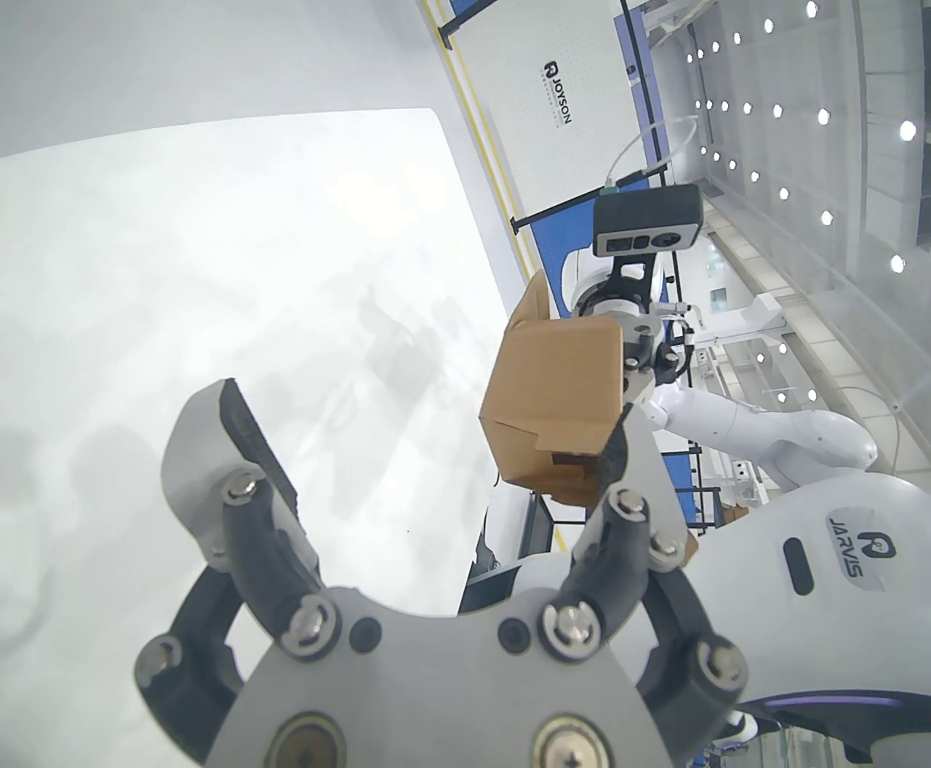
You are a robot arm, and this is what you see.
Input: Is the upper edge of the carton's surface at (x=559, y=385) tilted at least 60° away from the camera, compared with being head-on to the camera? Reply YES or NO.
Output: NO
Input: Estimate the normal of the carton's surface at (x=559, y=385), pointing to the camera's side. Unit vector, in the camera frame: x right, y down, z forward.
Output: (-0.29, -0.65, -0.70)
